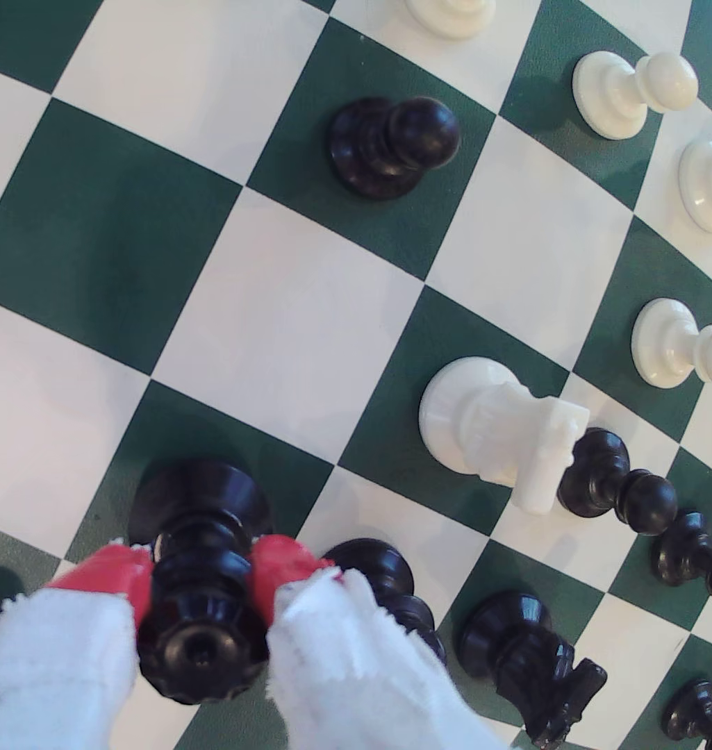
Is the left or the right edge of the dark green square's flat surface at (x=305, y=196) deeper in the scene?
the right edge
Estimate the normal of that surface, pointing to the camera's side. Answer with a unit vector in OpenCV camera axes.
x=0.26, y=0.13, z=-0.96
